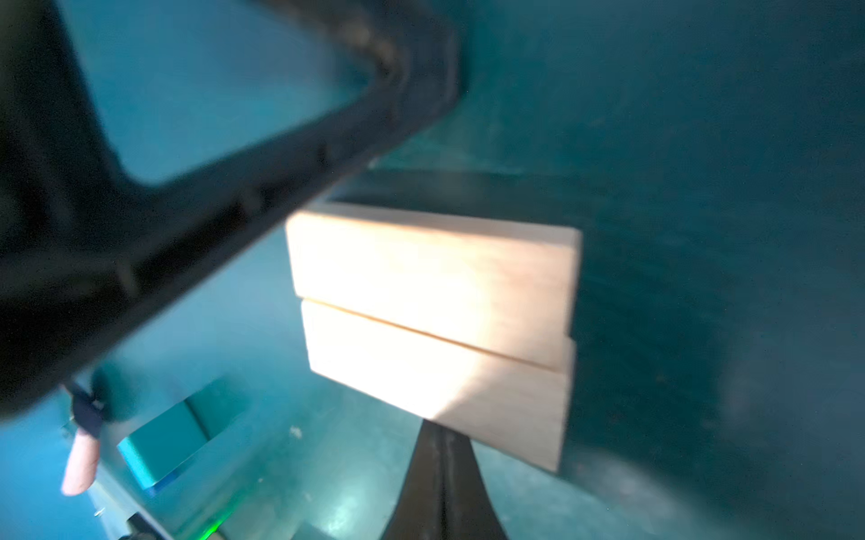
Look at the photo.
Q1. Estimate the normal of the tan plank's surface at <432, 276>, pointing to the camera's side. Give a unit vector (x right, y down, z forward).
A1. (-0.42, 0.31, -0.85)

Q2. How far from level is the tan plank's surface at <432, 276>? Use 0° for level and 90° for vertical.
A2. 2°.

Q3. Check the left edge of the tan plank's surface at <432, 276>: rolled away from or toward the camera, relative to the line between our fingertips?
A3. Away.

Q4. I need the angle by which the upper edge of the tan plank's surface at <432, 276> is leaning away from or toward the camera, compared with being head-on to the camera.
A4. 21° toward.

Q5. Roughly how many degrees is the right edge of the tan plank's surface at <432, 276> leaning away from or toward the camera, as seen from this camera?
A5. 27° toward.

